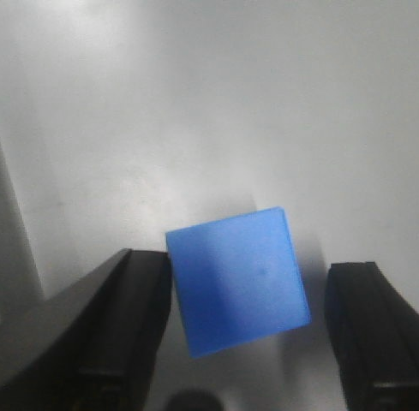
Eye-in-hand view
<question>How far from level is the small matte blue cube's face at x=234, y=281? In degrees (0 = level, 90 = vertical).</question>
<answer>6 deg</answer>
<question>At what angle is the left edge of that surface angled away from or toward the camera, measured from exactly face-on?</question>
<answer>Toward by 9 deg</answer>
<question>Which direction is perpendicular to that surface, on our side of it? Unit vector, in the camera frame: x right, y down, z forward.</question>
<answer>x=0.10, y=-0.17, z=-0.98</answer>
